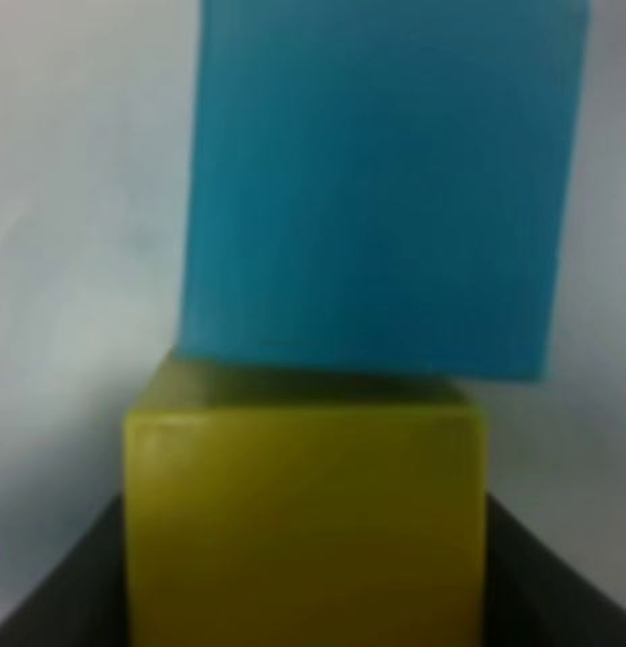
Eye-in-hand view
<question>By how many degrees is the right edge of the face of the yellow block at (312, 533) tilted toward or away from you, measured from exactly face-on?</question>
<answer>Away from me by 5°.</answer>
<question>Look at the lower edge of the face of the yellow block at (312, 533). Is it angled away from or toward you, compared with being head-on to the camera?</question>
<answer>Away from me.</answer>
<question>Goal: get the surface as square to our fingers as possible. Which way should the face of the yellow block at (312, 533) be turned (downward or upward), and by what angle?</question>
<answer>Turn it downward by 15°.</answer>
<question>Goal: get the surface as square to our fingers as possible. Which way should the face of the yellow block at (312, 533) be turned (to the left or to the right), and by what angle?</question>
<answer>Turn it to the right by 1°.</answer>
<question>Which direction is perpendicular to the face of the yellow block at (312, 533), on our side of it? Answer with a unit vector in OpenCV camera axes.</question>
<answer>x=0.08, y=0.13, z=-0.99</answer>
